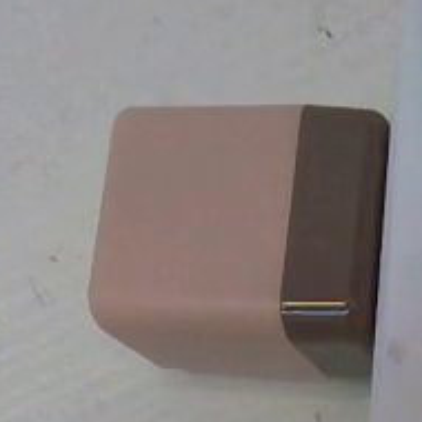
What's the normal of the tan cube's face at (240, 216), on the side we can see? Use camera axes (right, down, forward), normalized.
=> (-0.44, -0.41, -0.80)
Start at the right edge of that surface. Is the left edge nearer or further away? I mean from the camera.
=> Further away.
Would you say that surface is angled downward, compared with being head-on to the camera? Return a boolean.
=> False
